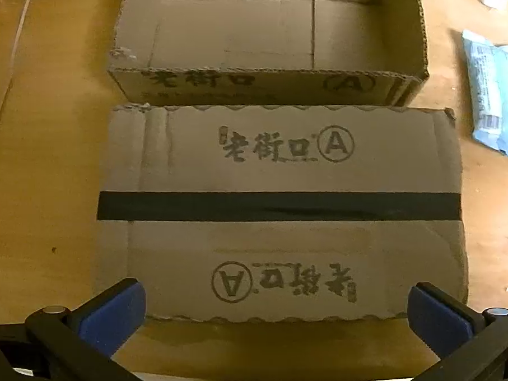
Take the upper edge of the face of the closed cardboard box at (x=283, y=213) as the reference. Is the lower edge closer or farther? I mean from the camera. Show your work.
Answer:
Normal (right, down, forward): [-0.03, -0.24, -0.97]
Result: Closer.
